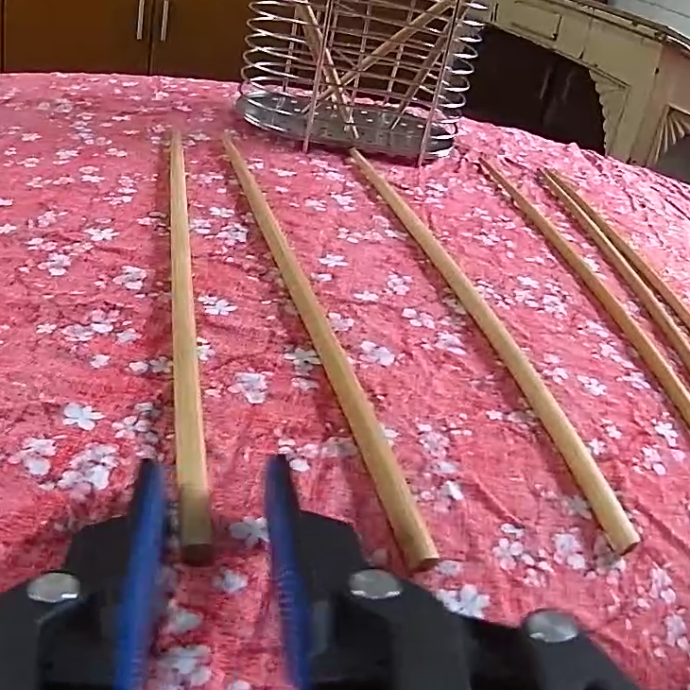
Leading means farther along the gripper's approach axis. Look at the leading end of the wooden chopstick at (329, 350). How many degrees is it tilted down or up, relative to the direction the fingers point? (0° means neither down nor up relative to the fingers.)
24 degrees up
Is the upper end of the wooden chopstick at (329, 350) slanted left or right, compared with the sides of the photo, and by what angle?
25 degrees left
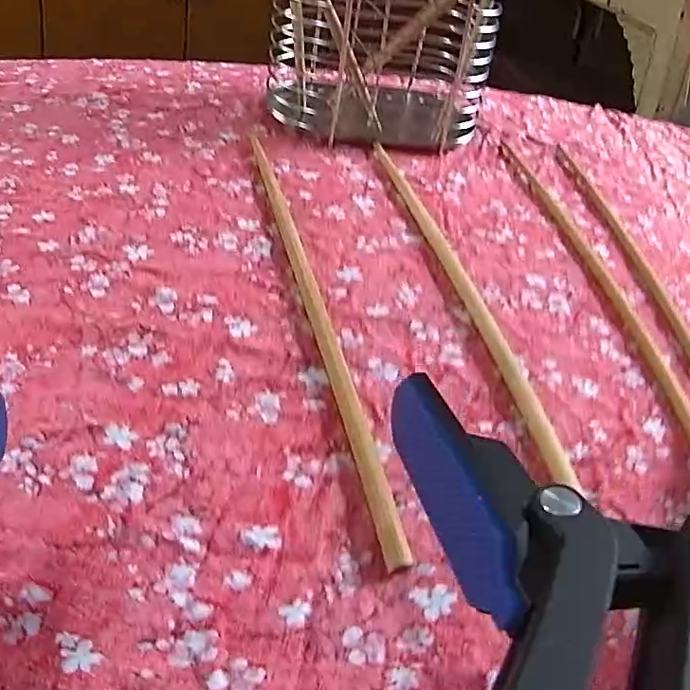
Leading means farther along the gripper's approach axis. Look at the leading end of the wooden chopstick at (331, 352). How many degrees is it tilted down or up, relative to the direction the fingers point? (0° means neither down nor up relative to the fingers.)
19 degrees up
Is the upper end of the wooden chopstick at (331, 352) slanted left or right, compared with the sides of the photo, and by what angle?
19 degrees left
